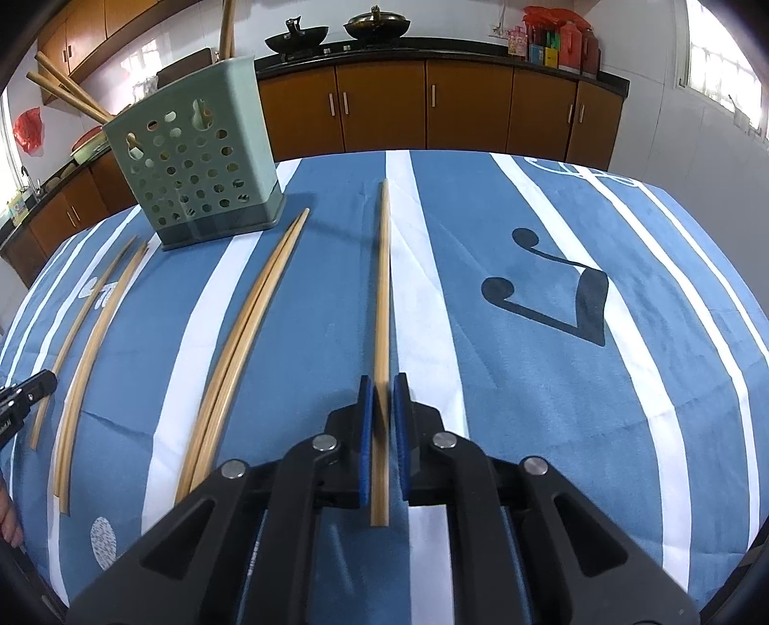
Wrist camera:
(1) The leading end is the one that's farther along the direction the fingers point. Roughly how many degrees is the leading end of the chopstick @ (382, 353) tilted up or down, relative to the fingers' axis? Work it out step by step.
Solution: Ends: upper (385, 178); lower (379, 526)
Axis, lower to upper (right, down, forward): x=0.01, y=-0.76, z=0.65
Fingers: x=-0.01, y=-0.25, z=0.97
Result: 35 deg up
